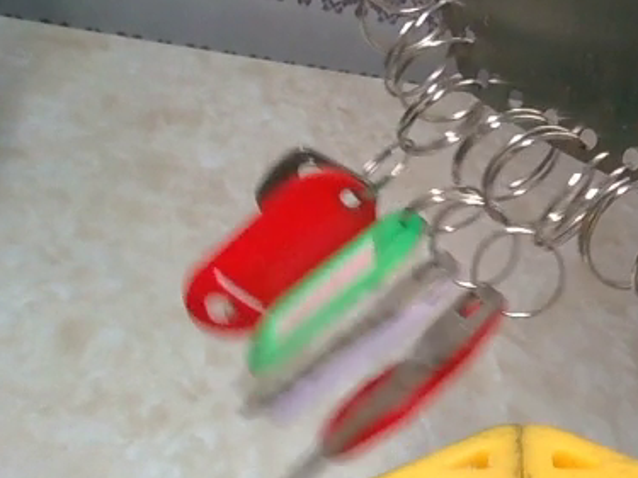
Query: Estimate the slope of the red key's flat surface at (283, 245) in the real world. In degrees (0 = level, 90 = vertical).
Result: 55 degrees
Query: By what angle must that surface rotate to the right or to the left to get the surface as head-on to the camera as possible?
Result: turn it 15 degrees right
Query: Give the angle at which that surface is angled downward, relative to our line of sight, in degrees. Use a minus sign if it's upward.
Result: 1
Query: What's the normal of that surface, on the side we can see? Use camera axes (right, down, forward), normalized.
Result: x=-0.20, y=0.01, z=-0.98
